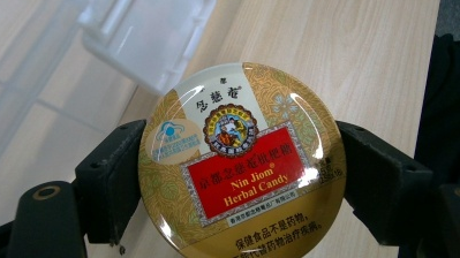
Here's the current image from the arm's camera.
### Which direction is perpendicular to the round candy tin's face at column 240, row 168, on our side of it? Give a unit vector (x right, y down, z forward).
x=0.09, y=-0.10, z=-0.99

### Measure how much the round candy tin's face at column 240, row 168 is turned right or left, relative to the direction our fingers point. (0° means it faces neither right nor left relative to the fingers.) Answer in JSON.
{"direction": "right", "degrees": 2}

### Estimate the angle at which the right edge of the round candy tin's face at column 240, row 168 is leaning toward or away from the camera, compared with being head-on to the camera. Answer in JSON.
{"direction": "away", "degrees": 7}

